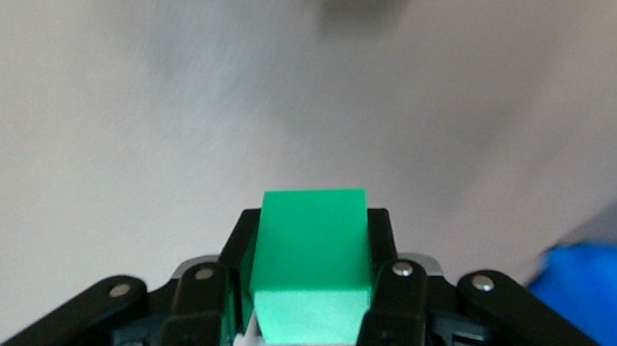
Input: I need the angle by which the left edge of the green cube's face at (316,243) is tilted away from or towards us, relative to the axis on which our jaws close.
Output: 0°
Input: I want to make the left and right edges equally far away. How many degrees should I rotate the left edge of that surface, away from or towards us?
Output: turn it towards us by 3°
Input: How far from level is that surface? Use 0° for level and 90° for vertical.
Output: 84°
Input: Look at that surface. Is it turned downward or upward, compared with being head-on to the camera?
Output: upward
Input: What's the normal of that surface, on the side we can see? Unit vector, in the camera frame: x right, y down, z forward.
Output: x=-0.05, y=-0.71, z=-0.70
